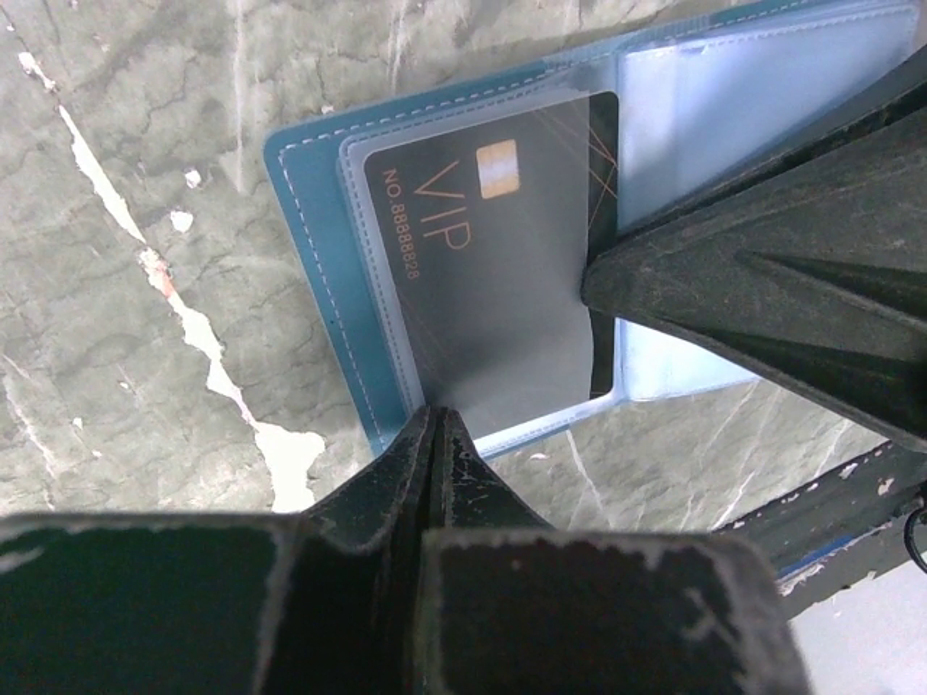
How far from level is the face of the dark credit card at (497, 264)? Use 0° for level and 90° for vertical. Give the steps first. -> Normal (right, down, forward): [0.26, 0.52, -0.82]
Up: [0.34, 0.49, -0.81]
Result: 5 degrees.
